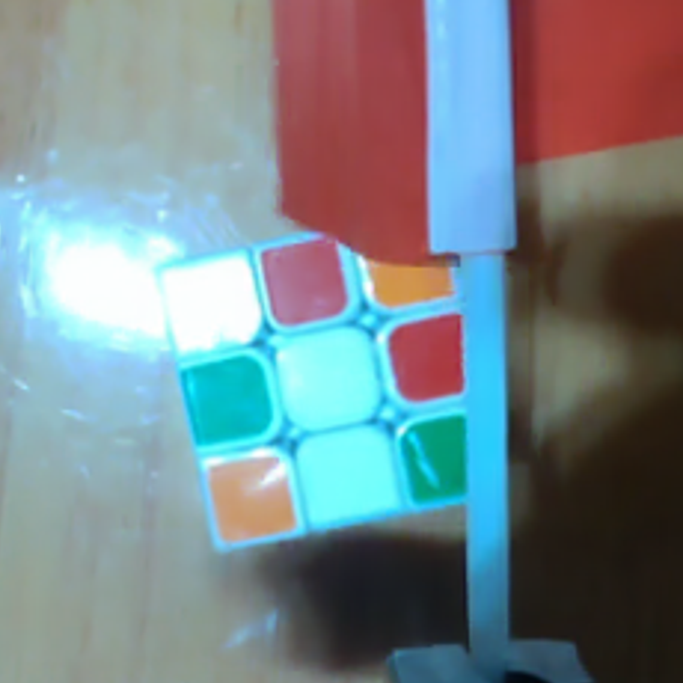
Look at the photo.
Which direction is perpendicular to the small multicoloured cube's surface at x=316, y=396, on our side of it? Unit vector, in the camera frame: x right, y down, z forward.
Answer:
[0.03, 0.02, -1.00]
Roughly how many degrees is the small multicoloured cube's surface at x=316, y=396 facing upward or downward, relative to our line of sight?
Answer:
down by 4°
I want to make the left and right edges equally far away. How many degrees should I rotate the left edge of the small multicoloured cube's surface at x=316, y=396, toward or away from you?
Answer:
turn it away from me by 1°
